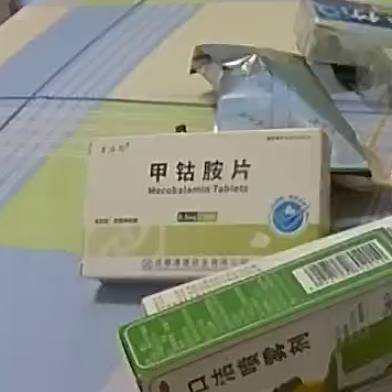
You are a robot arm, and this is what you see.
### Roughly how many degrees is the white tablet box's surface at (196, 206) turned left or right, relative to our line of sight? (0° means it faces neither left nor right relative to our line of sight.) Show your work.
Normal (right, down, forward): x=-0.32, y=-0.21, z=-0.92
Result: Left by 19 degrees.

